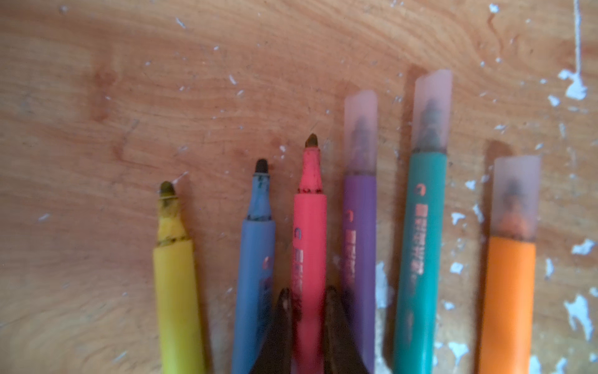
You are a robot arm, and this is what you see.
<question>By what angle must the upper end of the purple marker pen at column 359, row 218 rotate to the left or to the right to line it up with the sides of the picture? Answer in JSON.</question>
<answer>{"turn": "none", "degrees": 0}</answer>
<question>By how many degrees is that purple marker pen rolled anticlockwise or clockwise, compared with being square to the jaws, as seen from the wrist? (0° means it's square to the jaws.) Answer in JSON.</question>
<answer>{"direction": "clockwise", "degrees": 2}</answer>
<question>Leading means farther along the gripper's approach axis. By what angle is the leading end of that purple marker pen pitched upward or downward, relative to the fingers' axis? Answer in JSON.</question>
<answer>{"direction": "up", "degrees": 58}</answer>
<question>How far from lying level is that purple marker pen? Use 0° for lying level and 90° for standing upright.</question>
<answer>1°</answer>
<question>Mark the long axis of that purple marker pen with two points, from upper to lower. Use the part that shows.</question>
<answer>column 359, row 91 and column 360, row 371</answer>
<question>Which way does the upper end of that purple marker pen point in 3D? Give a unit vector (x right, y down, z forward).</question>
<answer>[0.02, -1.00, 0.06]</answer>
